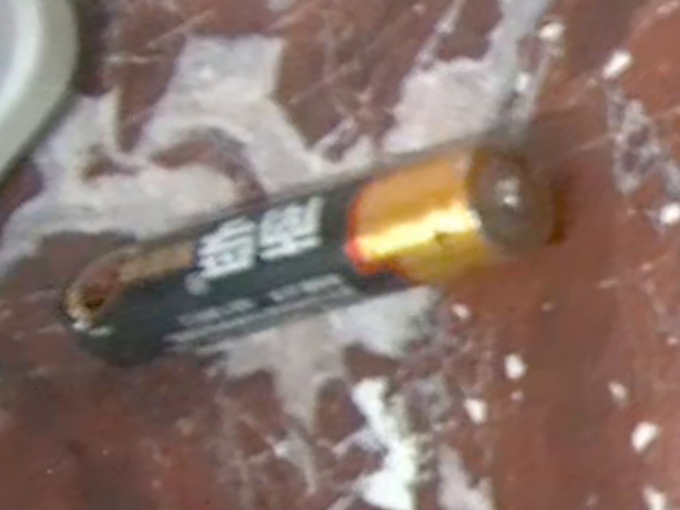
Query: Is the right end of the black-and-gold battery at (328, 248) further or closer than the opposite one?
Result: closer
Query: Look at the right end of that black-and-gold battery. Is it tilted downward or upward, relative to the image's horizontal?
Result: up
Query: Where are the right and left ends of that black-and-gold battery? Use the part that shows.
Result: (542, 178) and (72, 331)
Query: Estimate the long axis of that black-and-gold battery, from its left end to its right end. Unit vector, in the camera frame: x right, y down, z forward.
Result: x=0.70, y=-0.28, z=-0.66
